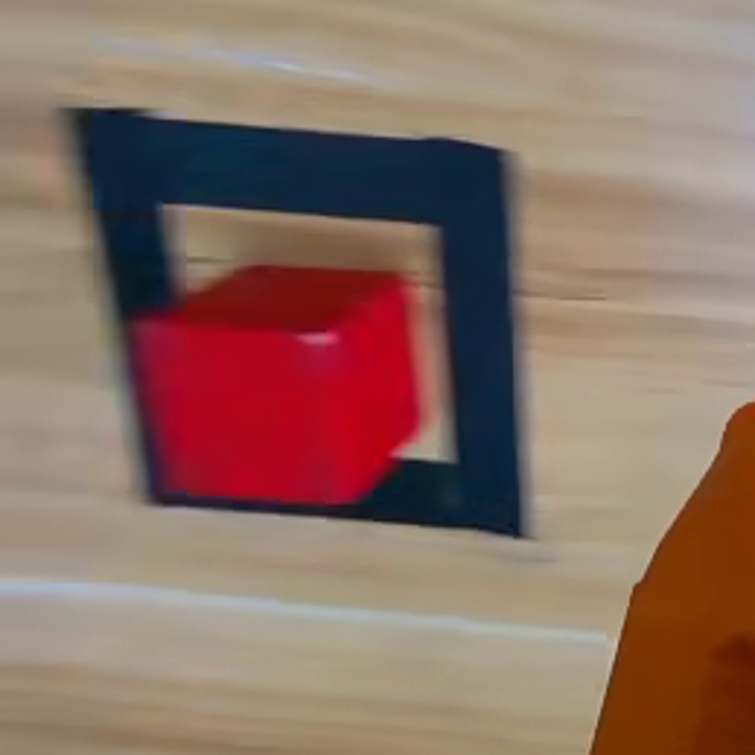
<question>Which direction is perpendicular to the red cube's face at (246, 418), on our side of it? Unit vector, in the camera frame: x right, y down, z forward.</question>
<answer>[-0.42, 0.39, -0.82]</answer>
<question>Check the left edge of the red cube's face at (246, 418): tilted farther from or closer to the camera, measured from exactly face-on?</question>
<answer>Farther</answer>
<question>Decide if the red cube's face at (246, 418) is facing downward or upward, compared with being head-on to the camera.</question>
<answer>Down</answer>
